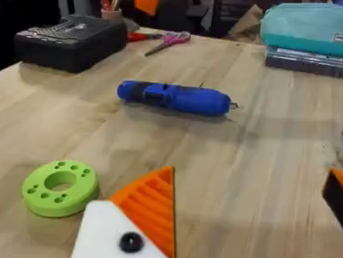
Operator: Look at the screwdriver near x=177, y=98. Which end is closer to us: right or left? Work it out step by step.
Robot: Ends: right x=237, y=108; left x=117, y=88
Axis, left to right (right, down, forward): (0.94, 0.18, -0.29)
Result: right
